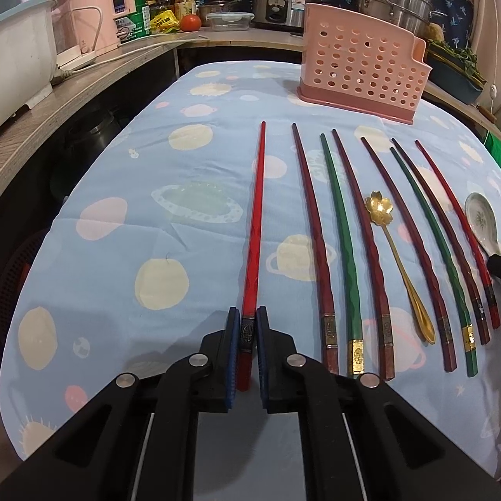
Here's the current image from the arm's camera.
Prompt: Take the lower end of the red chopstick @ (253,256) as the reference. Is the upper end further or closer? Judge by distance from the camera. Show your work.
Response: Ends: upper (263,121); lower (242,390)
Axis, lower to upper (right, down, forward): x=0.08, y=-0.85, z=0.53
Result: further

